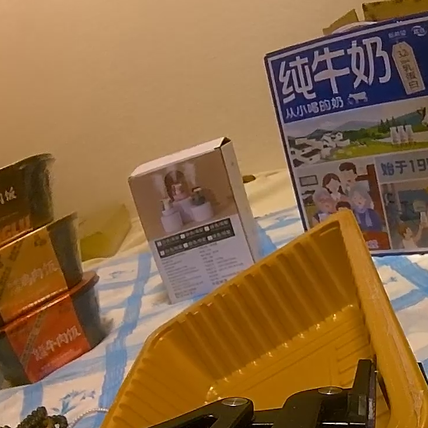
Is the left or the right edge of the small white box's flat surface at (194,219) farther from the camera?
Left
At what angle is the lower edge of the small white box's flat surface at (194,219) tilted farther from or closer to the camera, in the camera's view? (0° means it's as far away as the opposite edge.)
Farther by 13°
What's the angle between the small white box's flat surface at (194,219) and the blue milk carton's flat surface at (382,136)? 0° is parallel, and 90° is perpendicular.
32°
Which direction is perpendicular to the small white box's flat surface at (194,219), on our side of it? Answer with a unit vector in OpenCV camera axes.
x=-0.16, y=0.21, z=-0.96
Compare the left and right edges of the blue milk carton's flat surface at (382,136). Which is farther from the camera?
Left
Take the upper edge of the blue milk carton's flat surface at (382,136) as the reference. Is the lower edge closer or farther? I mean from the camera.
Farther
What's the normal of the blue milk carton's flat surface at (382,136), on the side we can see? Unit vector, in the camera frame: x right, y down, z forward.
x=-0.63, y=0.32, z=-0.71
